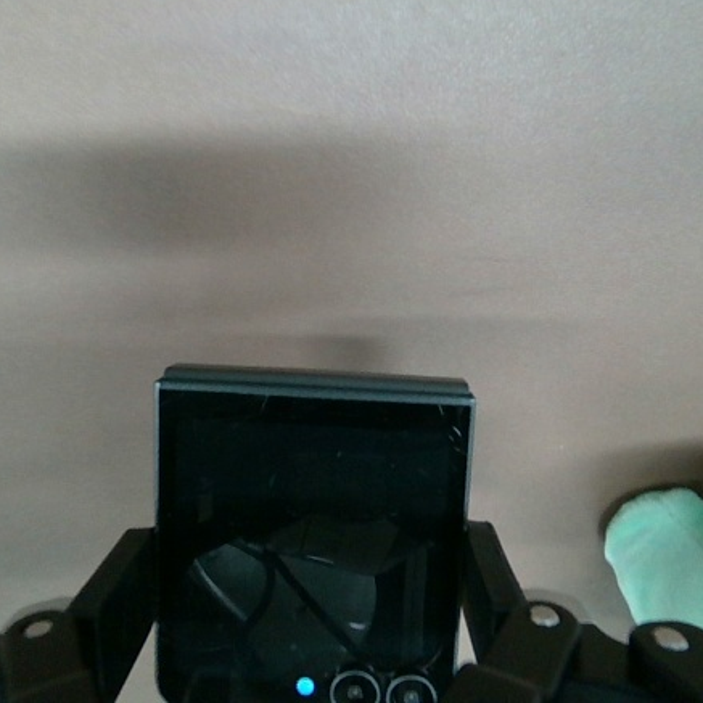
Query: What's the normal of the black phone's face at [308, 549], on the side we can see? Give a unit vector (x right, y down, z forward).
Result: x=-0.03, y=0.13, z=-0.99
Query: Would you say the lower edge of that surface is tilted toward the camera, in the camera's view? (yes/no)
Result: No
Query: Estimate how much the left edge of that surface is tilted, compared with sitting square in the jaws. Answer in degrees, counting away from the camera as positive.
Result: 2
